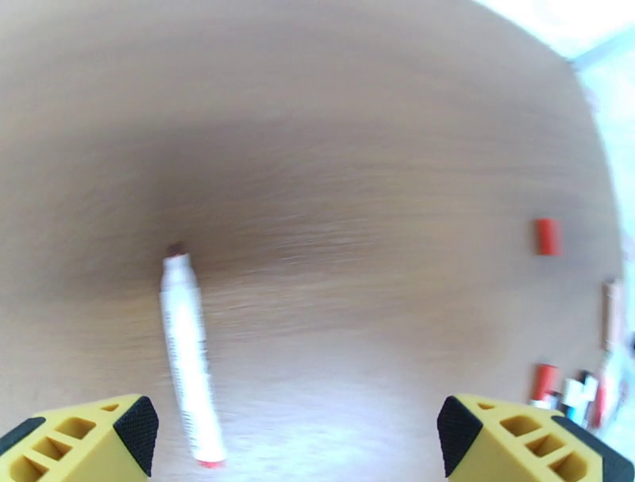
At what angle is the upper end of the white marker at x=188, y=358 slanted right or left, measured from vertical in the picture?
Left by 9°

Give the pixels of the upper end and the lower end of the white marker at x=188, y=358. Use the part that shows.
x=176, y=243 and x=211, y=468

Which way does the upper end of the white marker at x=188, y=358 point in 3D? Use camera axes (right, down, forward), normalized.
x=-0.13, y=-0.98, z=0.17

